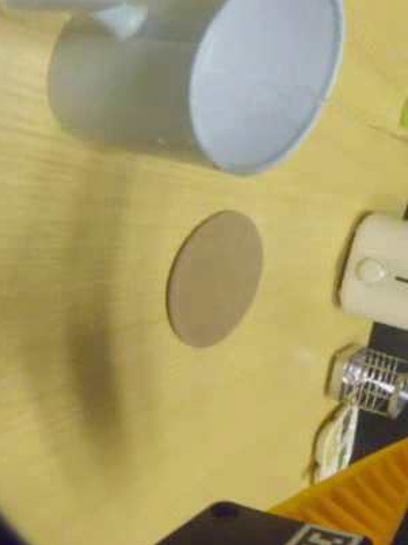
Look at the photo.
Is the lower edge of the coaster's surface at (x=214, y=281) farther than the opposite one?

Yes.

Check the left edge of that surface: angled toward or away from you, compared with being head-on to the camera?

Toward.

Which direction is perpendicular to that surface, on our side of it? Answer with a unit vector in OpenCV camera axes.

(0.71, 0.30, -0.64)

